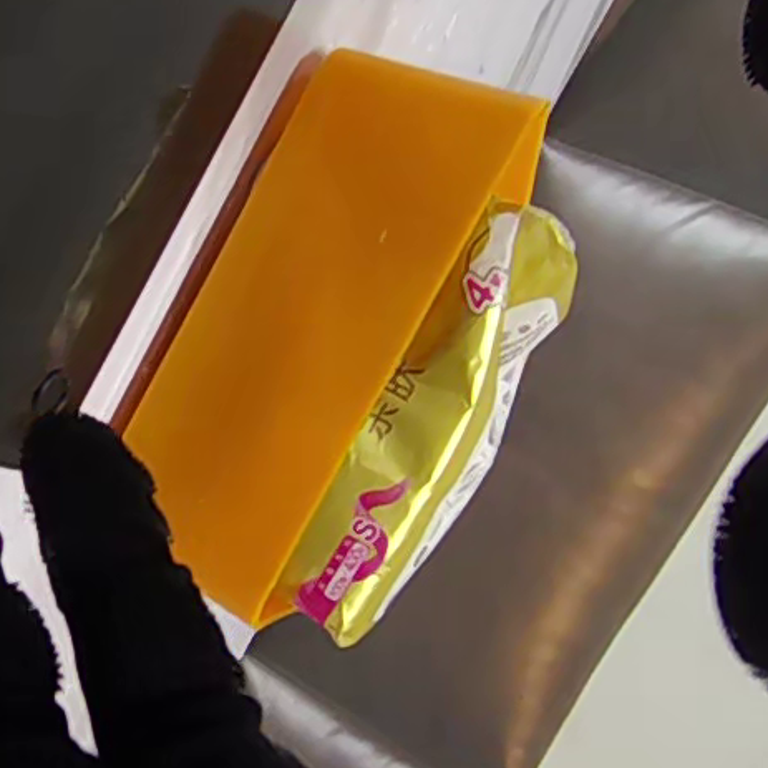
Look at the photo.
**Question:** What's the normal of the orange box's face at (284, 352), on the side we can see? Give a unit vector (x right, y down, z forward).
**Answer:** x=-0.08, y=-0.17, z=-0.98

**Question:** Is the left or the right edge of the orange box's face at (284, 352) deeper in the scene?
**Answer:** Left

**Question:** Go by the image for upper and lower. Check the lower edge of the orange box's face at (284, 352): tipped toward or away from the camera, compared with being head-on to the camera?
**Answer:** Toward

